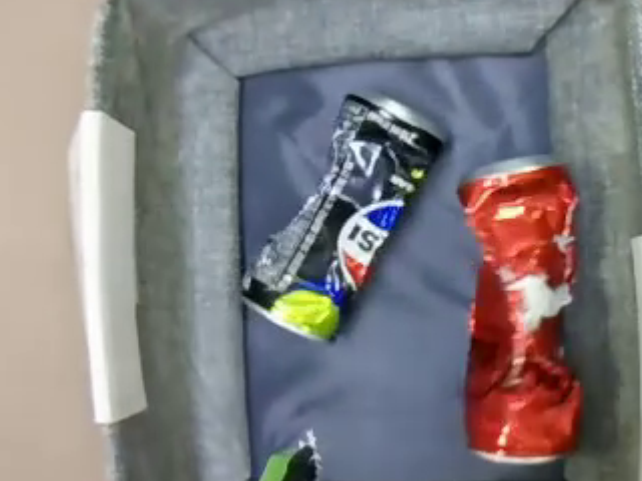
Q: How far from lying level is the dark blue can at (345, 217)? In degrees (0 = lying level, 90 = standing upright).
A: 2 degrees
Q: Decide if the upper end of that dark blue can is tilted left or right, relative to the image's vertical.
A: Right
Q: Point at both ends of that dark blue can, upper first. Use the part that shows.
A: (411, 109) and (281, 327)
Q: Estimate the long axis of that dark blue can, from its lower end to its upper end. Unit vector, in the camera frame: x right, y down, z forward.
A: (0.51, -0.86, -0.03)
